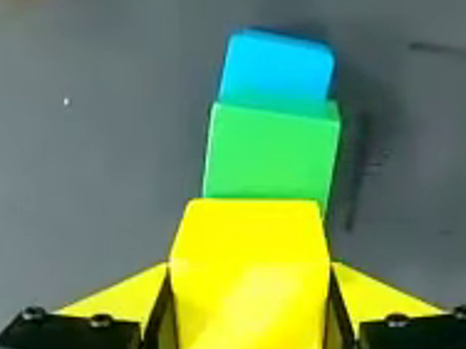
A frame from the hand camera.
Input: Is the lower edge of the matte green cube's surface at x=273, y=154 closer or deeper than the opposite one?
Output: deeper
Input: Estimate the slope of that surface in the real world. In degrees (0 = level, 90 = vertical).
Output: 0°
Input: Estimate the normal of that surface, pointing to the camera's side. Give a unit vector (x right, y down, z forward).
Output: (-0.17, 0.31, -0.93)
